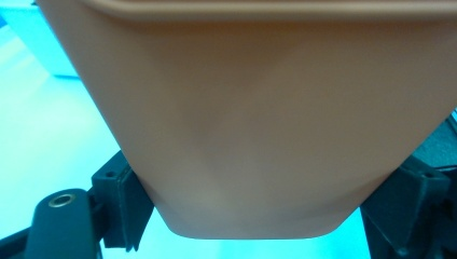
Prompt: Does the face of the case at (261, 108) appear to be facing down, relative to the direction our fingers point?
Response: yes

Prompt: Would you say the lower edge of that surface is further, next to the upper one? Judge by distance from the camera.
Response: yes

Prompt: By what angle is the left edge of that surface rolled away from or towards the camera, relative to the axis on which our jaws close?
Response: 0°

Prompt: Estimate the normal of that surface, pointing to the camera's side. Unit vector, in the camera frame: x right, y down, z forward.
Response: (-0.01, 0.74, -0.68)

